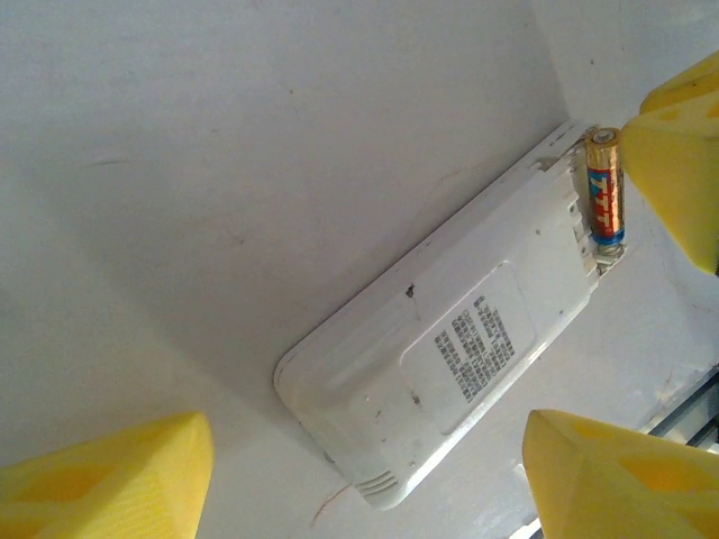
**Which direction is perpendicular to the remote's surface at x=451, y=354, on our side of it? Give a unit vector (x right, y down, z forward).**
x=0.49, y=0.16, z=-0.86

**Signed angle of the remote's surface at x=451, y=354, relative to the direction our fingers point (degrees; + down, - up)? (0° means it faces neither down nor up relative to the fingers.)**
-15

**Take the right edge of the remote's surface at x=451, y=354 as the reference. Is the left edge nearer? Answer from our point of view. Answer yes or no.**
yes

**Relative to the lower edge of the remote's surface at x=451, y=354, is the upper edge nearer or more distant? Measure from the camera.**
nearer

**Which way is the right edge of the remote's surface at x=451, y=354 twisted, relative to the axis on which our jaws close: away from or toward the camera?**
away

